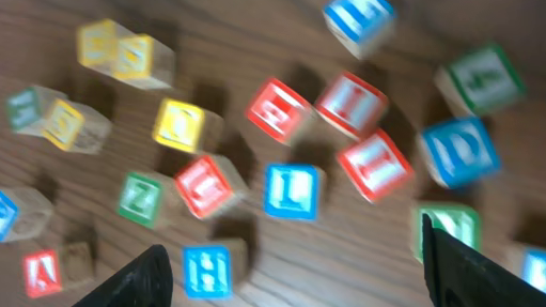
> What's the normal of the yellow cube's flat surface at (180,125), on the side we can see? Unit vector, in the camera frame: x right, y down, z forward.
x=-0.29, y=-0.07, z=-0.95
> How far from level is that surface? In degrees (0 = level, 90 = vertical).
1 deg
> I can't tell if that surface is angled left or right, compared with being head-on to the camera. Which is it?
left
